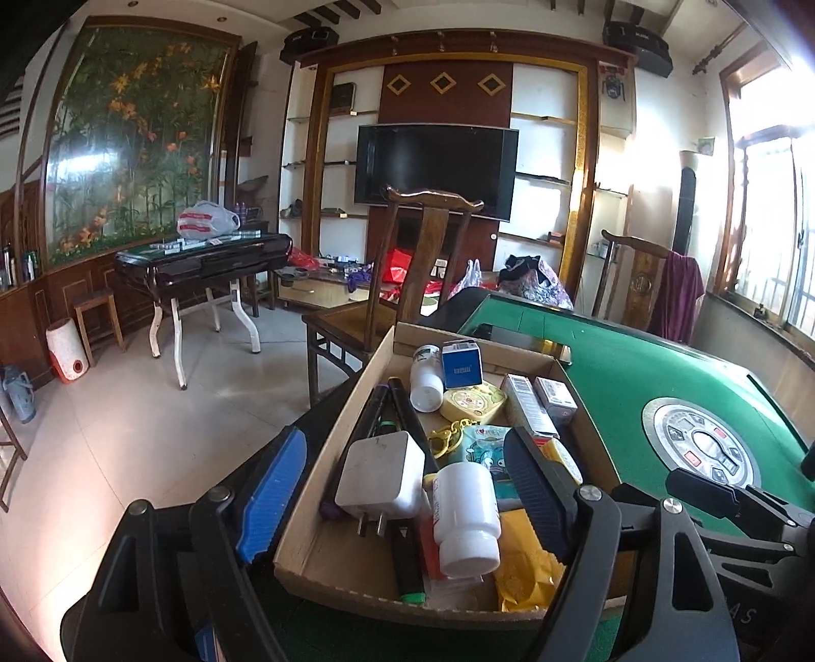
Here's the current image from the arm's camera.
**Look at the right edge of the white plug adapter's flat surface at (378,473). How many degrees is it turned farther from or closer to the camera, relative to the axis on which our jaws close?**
closer by 28 degrees

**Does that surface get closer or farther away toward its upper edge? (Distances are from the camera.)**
farther away

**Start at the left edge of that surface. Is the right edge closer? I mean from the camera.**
yes

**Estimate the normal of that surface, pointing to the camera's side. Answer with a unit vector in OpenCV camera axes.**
x=-0.46, y=-0.76, z=-0.46

